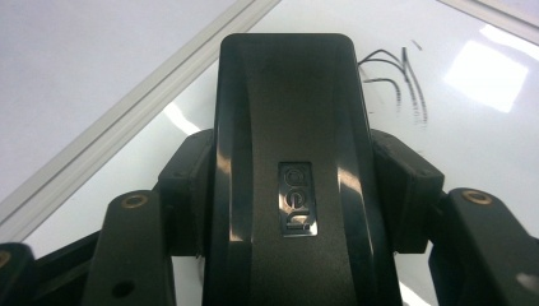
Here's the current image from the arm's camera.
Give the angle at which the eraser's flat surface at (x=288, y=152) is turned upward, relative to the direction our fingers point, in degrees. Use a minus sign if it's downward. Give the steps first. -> Normal (right, down, forward): [0.00, -0.31, -0.95]
Fingers: [-0.01, -0.31, 0.95]
Result: 36
